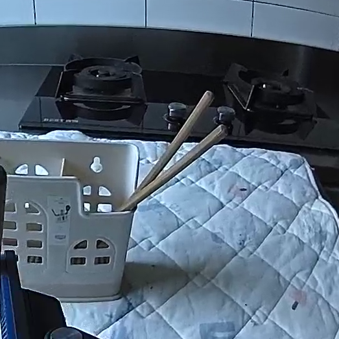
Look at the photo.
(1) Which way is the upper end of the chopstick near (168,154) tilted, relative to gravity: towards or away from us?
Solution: towards
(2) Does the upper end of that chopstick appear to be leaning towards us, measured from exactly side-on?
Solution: yep
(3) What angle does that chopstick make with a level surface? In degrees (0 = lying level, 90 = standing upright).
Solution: 62°
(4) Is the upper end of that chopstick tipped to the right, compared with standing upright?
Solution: yep
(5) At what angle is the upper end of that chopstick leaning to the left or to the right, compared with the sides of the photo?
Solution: right by 36°
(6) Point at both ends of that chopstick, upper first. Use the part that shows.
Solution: (211,92) and (121,213)
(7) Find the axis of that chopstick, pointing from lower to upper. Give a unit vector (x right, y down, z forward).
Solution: [0.50, -0.60, -0.62]
